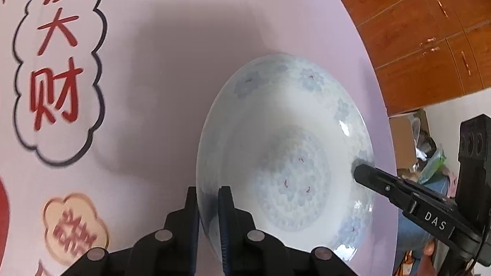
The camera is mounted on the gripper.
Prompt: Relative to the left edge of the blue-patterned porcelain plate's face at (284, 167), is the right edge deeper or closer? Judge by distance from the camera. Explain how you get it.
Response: Normal (right, down, forward): x=0.48, y=-0.11, z=-0.87
Result: Deeper

